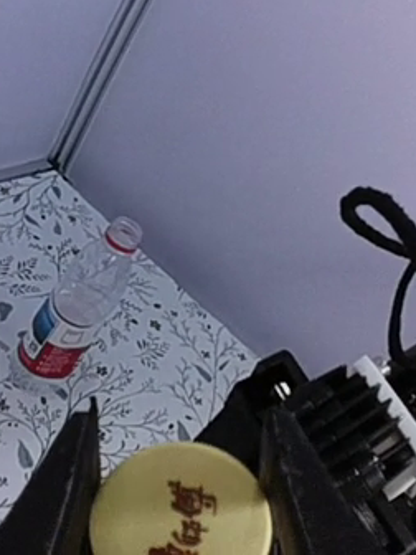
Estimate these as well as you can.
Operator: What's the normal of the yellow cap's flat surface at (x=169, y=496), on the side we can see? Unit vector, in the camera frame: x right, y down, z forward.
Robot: (0.01, -0.62, -0.78)
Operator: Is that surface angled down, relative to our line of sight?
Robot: no
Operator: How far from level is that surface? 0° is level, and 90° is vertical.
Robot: 31 degrees
